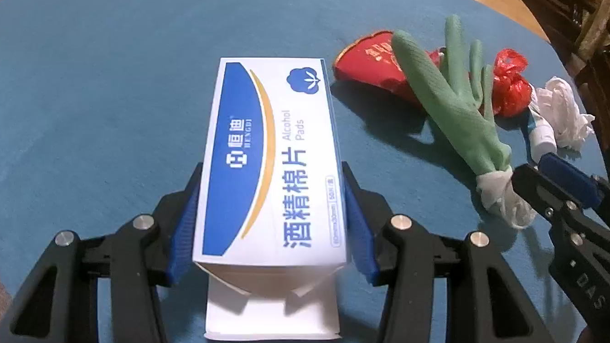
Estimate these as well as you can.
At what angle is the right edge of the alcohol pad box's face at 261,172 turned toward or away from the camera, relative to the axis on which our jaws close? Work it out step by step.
Normal (right, down, forward): (0.10, -0.45, -0.89)
Line between the fingertips: (0.99, -0.01, 0.13)
Result: 0 deg
